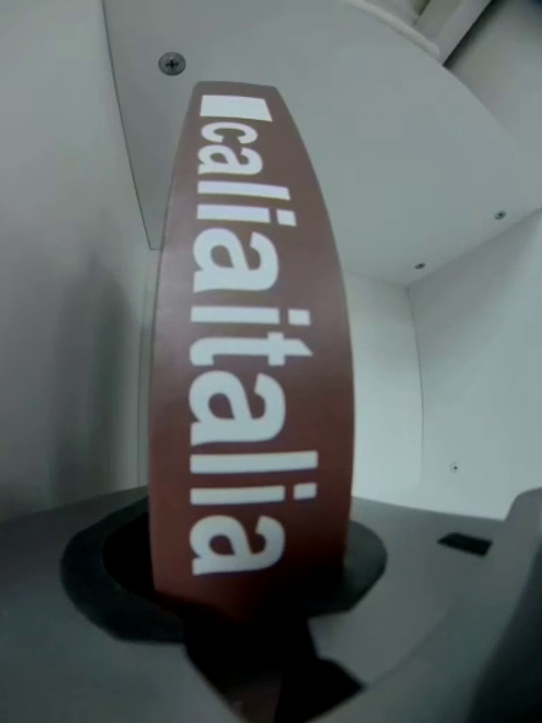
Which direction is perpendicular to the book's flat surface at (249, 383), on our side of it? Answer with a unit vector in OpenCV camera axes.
(0.30, -0.18, -0.94)
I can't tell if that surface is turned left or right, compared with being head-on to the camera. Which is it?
Right.
